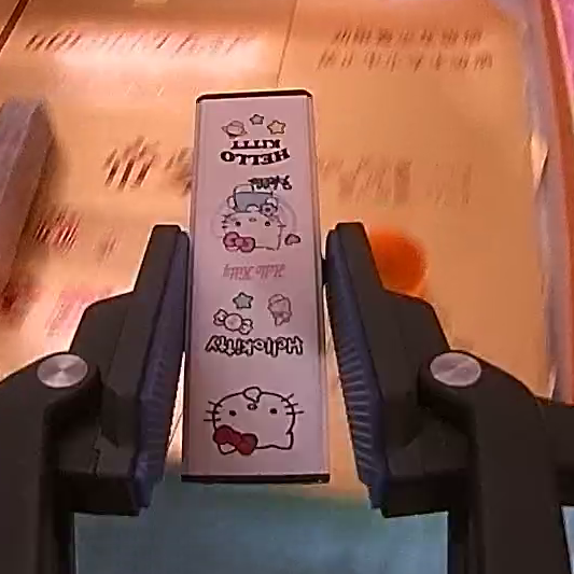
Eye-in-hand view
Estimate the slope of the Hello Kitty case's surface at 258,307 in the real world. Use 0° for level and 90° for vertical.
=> 9°.
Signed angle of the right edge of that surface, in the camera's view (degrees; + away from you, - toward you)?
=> -4
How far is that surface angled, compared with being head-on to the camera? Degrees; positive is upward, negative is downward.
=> 16
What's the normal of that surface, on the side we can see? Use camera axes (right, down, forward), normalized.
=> (-0.03, -0.30, -0.95)
